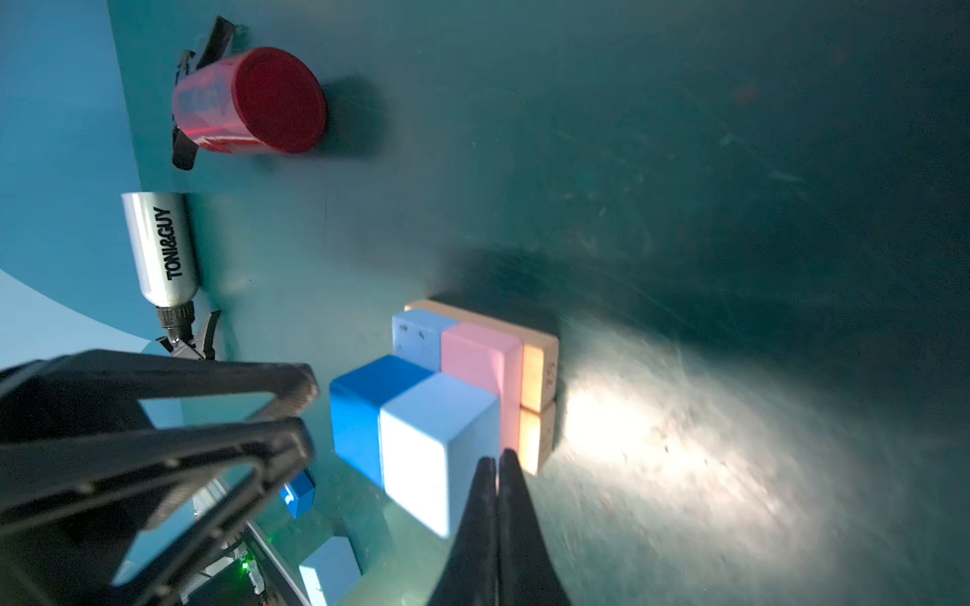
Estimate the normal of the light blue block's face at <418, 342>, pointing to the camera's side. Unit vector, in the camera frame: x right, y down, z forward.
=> x=-0.56, y=0.18, z=-0.81
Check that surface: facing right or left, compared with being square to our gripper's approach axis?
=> Left.
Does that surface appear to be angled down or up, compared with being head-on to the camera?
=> Down.
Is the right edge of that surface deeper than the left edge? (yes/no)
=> No.
